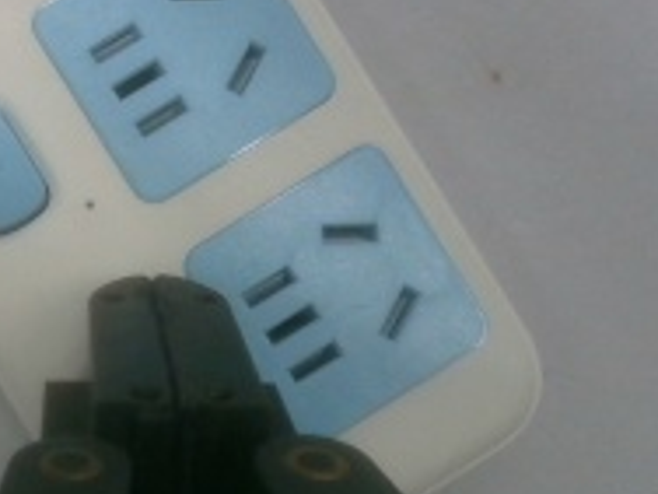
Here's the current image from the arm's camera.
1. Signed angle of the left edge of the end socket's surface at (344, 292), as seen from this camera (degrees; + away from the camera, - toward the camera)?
-19
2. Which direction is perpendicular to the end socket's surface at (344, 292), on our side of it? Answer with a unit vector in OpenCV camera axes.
x=0.31, y=-0.06, z=-0.95
